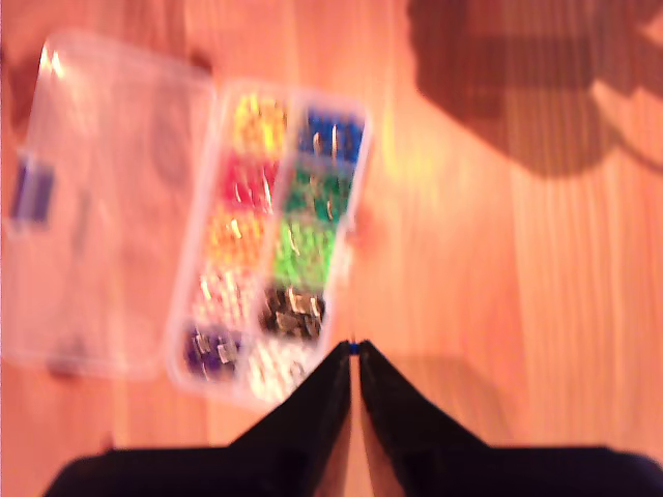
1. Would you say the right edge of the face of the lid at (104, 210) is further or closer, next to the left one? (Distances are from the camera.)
closer
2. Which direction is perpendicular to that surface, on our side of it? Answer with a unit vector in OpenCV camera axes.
[-0.17, -0.02, -0.99]
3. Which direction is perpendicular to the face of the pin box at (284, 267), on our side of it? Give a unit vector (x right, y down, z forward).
[-0.25, -0.04, -0.97]
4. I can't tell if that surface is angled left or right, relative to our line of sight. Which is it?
left
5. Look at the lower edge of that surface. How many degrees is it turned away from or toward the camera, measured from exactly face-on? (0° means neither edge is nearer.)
0 degrees
